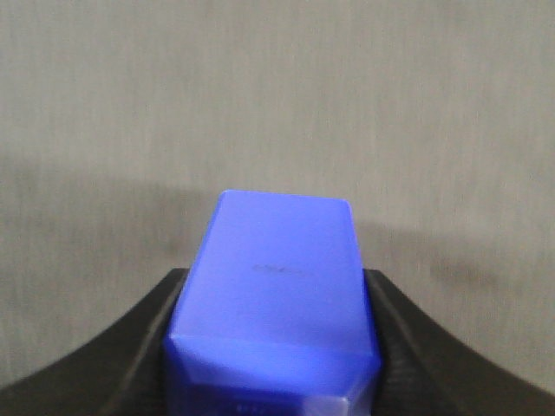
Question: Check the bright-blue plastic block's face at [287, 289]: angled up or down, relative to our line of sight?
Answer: Up

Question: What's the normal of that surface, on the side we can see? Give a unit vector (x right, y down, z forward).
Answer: (0.06, -0.88, -0.47)

